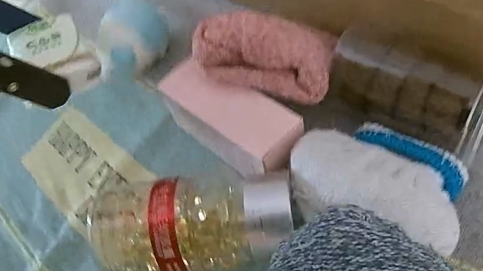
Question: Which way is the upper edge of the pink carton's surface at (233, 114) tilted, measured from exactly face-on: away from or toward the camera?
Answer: Away from the camera.

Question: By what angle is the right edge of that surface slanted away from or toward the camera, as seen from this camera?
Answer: 17° toward the camera.

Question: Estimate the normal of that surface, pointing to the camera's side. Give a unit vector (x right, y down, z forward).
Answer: x=-0.23, y=-0.52, z=-0.82

